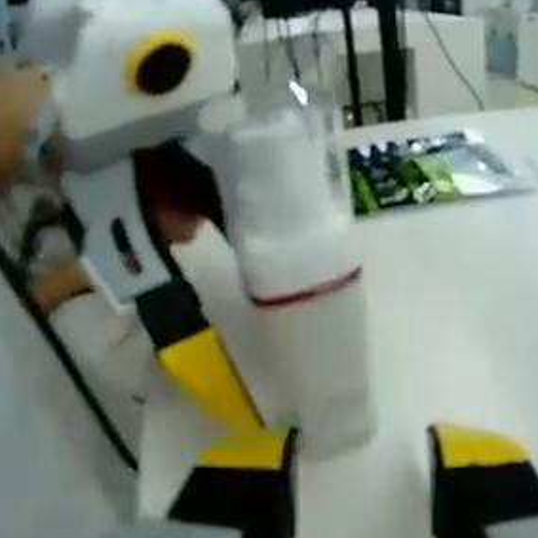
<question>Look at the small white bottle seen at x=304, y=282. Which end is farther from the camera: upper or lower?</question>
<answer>Lower.</answer>
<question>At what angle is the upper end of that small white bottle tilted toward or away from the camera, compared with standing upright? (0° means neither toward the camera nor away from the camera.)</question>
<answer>Away by 11°.</answer>
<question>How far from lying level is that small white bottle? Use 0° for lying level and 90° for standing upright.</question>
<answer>79°.</answer>
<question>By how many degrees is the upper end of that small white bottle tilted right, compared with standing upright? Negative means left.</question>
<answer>2</answer>
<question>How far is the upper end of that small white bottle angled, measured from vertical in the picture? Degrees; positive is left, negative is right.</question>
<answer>11</answer>
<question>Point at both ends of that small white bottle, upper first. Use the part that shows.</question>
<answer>x=274, y=110 and x=343, y=452</answer>
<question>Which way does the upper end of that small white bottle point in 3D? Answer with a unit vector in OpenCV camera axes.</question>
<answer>x=-0.21, y=-0.87, z=-0.45</answer>
